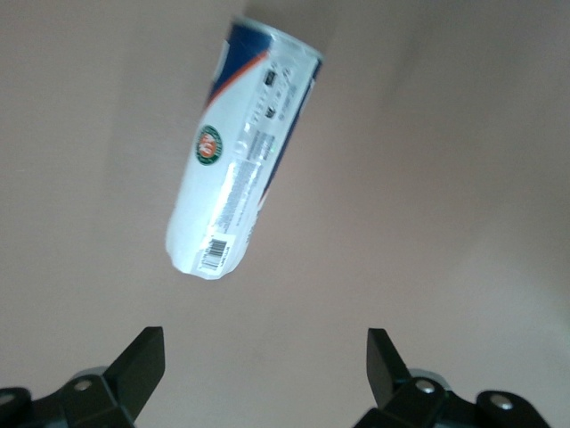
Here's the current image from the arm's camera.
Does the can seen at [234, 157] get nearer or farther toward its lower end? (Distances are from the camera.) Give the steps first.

Ends: lower [190, 275]; upper [281, 31]
Axis, upper to lower (right, down, forward): x=-0.39, y=0.84, z=0.37
Result: farther

